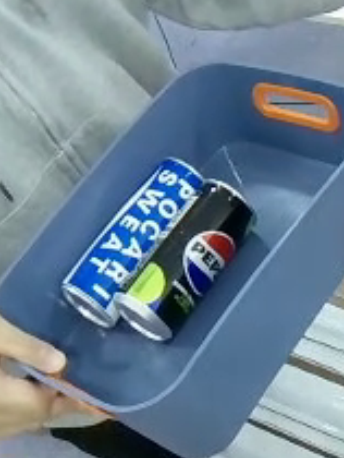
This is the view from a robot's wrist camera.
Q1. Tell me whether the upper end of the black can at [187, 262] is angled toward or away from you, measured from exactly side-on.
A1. Away from me

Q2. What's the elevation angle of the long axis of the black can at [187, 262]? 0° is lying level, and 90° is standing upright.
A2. 1 degree

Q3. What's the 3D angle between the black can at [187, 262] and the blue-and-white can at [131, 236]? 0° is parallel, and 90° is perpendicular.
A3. 2 degrees

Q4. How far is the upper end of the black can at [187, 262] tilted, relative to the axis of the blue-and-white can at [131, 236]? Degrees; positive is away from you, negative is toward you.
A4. -2

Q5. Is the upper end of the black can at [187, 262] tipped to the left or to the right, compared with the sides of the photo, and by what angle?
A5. To the right by 37 degrees

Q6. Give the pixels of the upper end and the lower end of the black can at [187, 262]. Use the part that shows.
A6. [240, 195] and [136, 330]

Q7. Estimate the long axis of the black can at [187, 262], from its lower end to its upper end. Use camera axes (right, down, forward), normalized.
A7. x=0.59, y=-0.74, z=0.33

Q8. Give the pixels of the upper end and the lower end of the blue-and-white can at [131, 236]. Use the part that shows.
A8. [191, 165] and [75, 309]

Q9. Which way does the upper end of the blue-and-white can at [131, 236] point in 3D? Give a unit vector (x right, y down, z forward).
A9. x=0.59, y=-0.73, z=0.35

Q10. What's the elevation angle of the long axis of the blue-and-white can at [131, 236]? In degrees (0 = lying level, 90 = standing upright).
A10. 3 degrees

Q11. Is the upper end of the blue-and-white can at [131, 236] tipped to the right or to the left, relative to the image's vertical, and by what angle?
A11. To the right by 39 degrees

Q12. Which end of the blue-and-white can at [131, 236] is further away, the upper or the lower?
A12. The upper end

